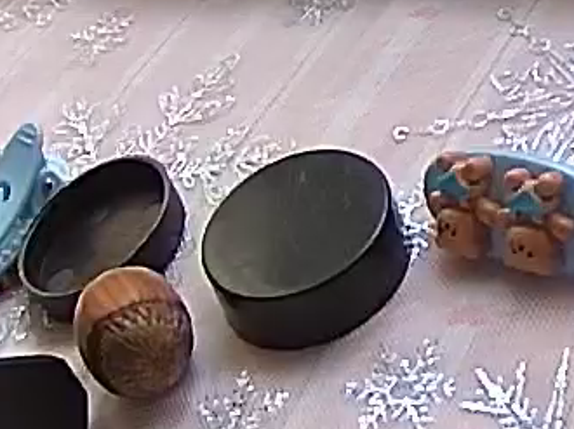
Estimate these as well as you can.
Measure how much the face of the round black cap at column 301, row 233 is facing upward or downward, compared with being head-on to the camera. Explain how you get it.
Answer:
Normal (right, down, forward): x=-0.33, y=-0.71, z=-0.62
Result: upward by 48°
